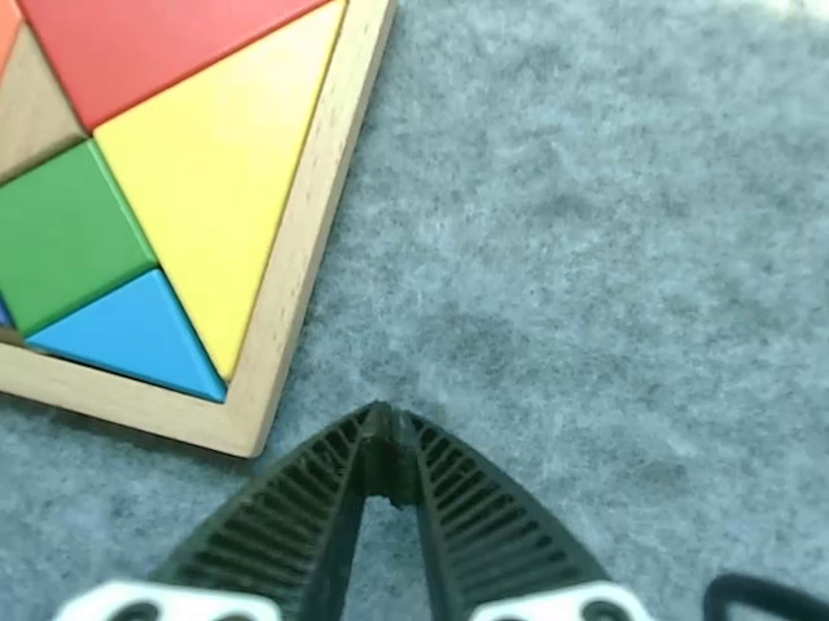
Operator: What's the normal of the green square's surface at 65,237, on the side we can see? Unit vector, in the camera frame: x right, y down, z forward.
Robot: x=-0.03, y=-0.13, z=-0.99
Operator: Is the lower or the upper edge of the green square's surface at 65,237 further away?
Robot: upper
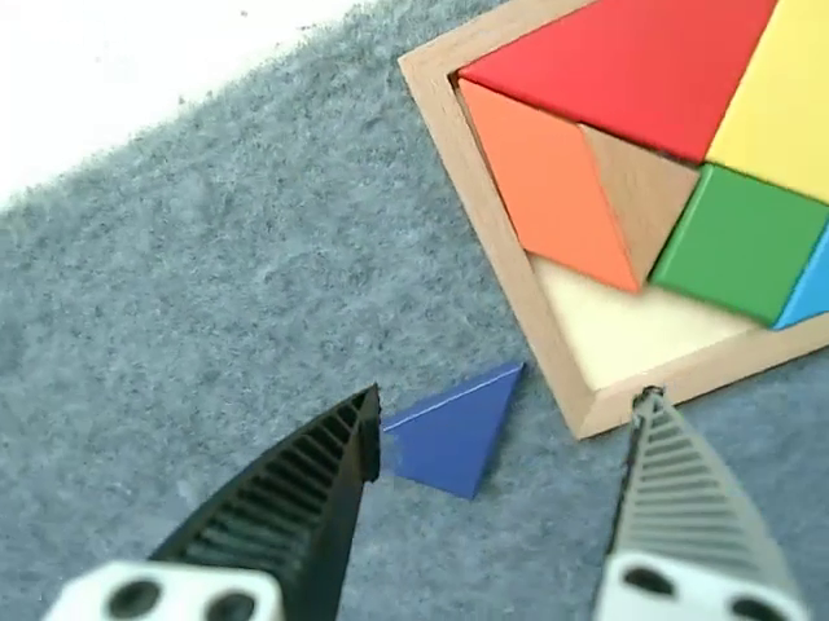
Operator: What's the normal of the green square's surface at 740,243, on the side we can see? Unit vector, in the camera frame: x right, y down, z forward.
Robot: x=-0.07, y=0.23, z=-0.97
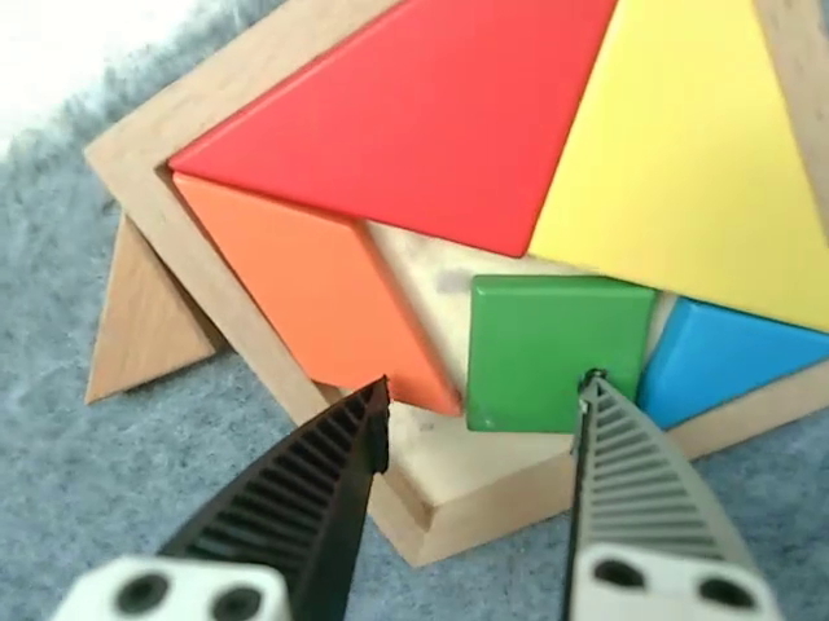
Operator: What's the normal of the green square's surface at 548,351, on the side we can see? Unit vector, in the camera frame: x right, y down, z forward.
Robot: x=-0.05, y=0.42, z=-0.91
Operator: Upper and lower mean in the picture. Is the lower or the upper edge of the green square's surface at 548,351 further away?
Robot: lower
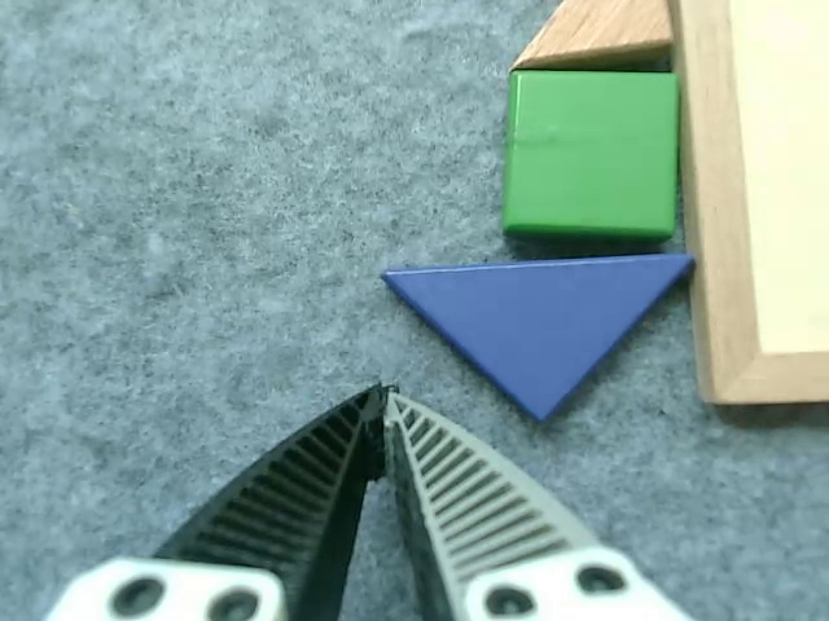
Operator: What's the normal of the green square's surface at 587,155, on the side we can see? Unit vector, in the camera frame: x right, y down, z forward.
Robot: x=-0.08, y=-0.05, z=-1.00
